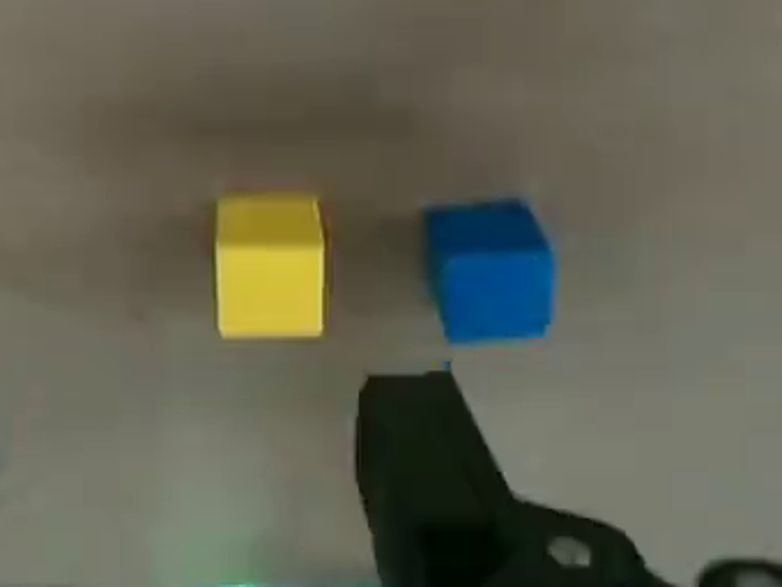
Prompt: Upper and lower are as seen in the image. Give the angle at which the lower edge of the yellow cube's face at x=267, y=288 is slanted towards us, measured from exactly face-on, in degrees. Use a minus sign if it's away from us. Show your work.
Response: Normal (right, down, forward): (0.11, 0.56, -0.82)
Result: -34

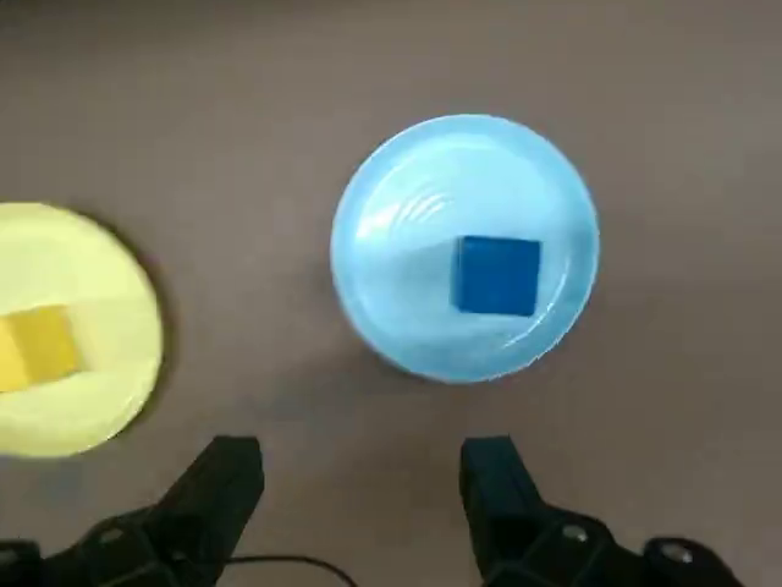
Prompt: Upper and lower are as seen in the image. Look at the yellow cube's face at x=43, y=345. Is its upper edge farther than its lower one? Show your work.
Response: Normal (right, down, forward): (0.97, -0.24, -0.09)
Result: Yep

